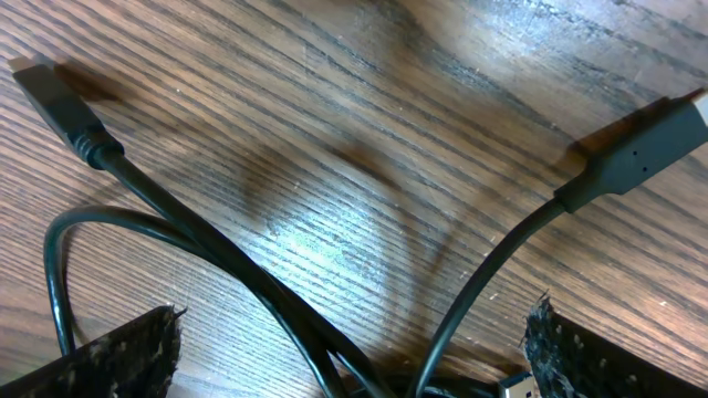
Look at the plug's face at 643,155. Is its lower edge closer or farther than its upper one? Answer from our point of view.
Farther
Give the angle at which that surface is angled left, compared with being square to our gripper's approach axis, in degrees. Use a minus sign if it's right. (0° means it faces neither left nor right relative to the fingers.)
6
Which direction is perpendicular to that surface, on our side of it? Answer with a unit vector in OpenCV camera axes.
x=-0.11, y=0.32, z=-0.94
